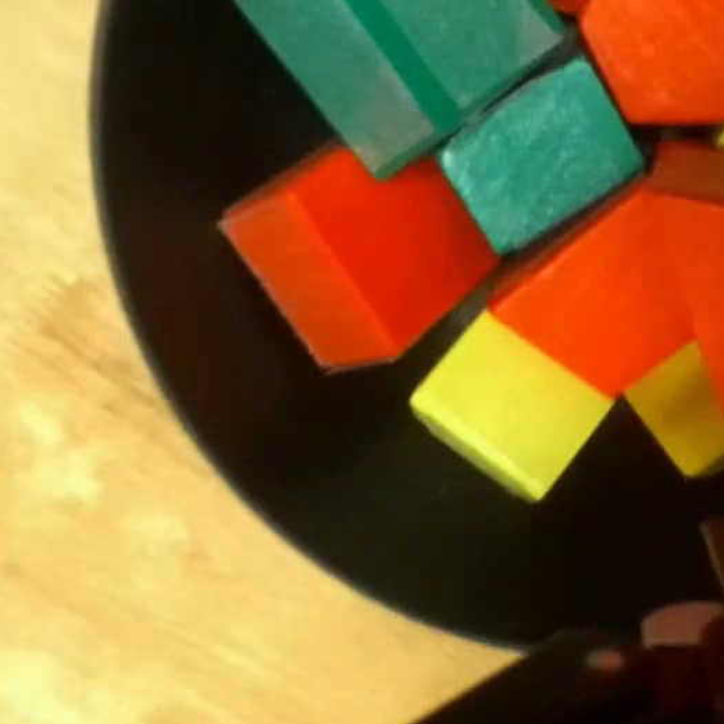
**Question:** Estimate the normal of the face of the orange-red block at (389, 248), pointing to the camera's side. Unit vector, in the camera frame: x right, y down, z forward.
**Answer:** [0.48, 0.06, -0.88]

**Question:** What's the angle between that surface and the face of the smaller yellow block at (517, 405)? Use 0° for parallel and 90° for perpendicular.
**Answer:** 37 degrees.

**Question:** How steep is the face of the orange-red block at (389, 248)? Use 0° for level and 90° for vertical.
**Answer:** 42 degrees.

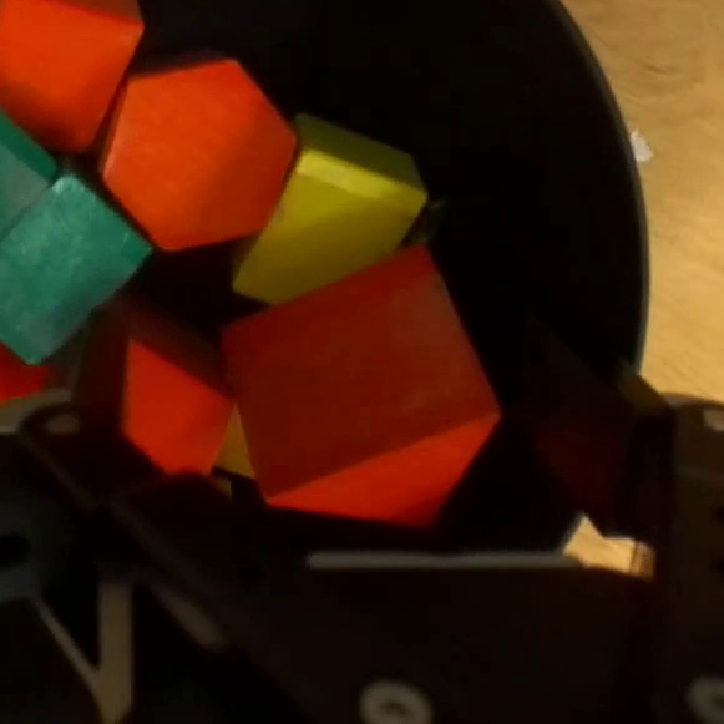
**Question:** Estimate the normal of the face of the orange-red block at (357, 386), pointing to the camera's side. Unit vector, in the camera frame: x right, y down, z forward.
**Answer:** [-0.28, -0.49, -0.83]

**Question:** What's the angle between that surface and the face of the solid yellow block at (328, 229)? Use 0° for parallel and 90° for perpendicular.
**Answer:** 76 degrees.

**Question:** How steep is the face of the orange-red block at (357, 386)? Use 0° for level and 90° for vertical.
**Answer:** 61 degrees.

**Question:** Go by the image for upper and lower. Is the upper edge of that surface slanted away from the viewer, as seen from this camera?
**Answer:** Yes.

